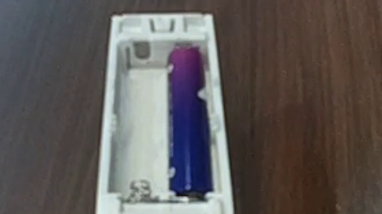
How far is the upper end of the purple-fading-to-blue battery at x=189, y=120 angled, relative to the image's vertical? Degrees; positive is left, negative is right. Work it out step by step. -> Ends: upper x=186, y=46; lower x=190, y=194
Result: 1
